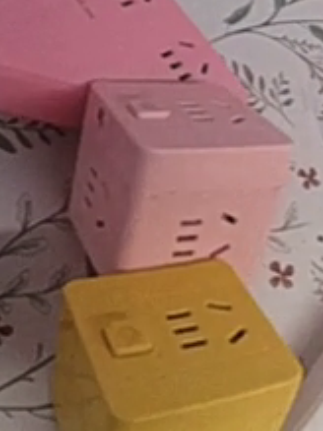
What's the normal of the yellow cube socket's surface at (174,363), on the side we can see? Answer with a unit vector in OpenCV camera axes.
(0.14, -0.79, -0.60)
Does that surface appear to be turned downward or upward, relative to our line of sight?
Up.
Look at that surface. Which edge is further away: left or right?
Right.
